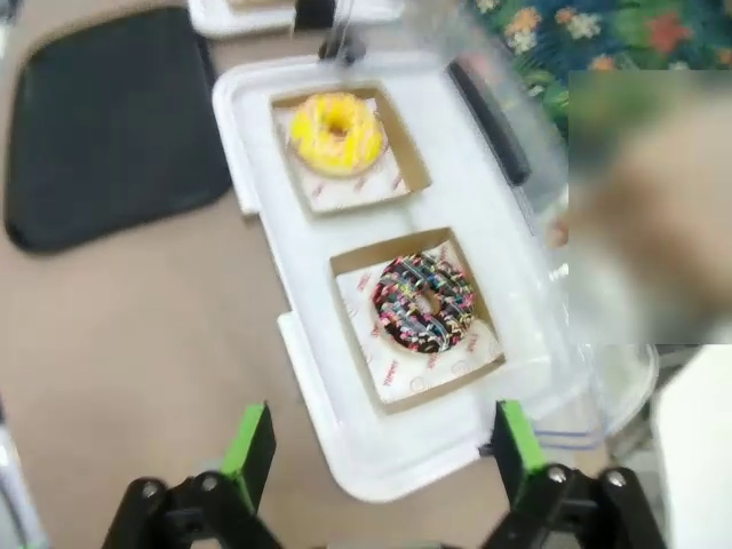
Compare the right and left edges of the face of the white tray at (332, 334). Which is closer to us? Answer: The left edge.
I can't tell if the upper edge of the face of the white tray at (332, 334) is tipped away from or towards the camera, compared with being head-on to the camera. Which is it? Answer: Away from the camera.
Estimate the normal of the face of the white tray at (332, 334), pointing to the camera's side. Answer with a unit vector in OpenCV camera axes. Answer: x=0.25, y=-0.30, z=-0.92
